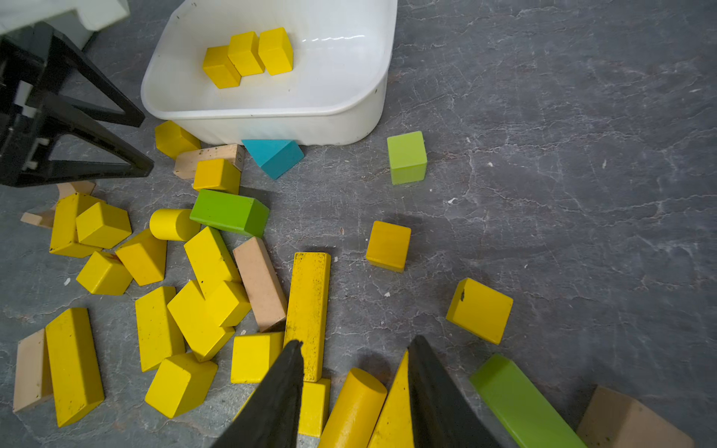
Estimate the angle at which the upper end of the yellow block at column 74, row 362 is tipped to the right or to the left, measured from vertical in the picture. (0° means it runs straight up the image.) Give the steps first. Ends: upper column 67, row 308; lower column 81, row 419
Result: 7° to the left
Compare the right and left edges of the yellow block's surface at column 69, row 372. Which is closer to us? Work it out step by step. Normal (right, down, forward): (-0.14, -0.30, -0.94)
Result: The right edge
